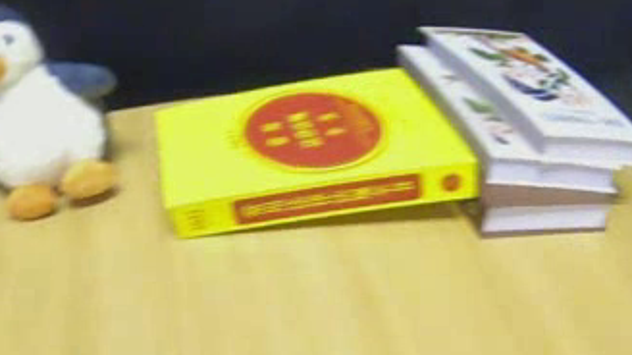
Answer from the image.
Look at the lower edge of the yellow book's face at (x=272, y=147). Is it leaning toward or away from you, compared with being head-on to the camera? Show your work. Normal (right, down, forward): (-0.12, -0.79, -0.61)
Result: Toward.
